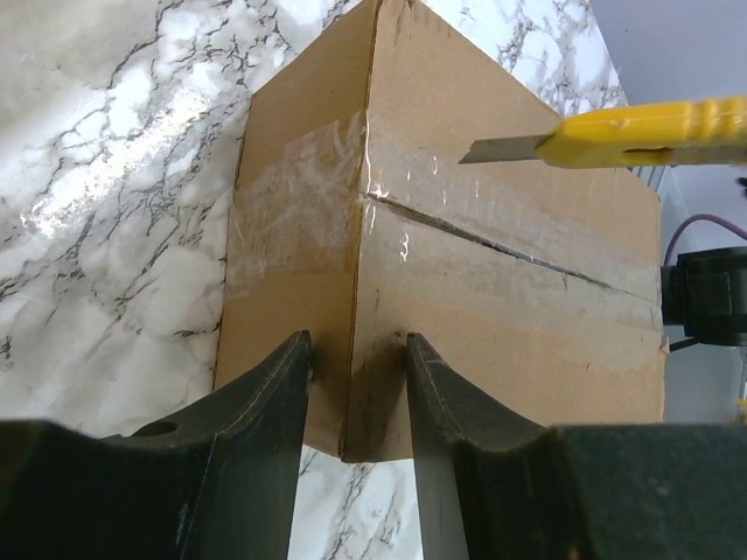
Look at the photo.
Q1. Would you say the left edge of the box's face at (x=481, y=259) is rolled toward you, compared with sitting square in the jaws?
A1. yes

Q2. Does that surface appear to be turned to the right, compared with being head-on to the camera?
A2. yes

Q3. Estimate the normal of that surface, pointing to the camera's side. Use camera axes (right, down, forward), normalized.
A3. (0.65, -0.06, -0.76)

